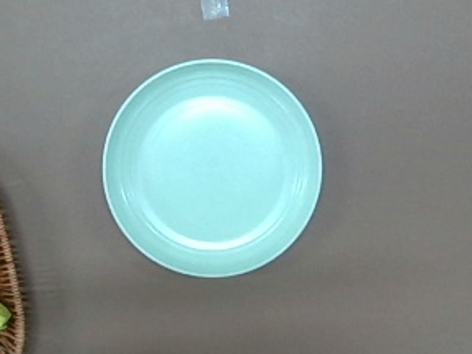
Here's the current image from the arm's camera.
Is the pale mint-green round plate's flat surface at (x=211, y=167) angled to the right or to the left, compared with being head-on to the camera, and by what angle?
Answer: 0 deg
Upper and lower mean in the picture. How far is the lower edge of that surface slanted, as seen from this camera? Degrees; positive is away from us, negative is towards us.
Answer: 2
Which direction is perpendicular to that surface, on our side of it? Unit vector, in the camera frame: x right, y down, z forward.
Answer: x=0.05, y=0.05, z=-1.00
